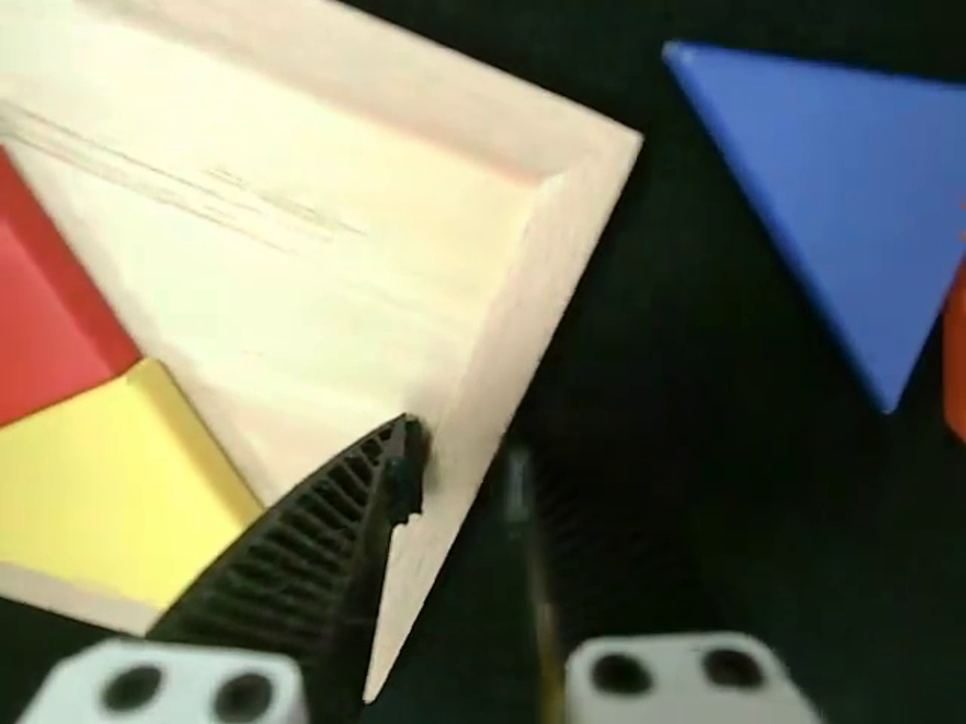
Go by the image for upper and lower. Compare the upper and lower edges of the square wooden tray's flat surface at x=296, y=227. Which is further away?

Lower

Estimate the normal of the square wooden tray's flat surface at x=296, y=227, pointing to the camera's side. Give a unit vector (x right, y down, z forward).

x=-0.02, y=0.46, z=-0.89

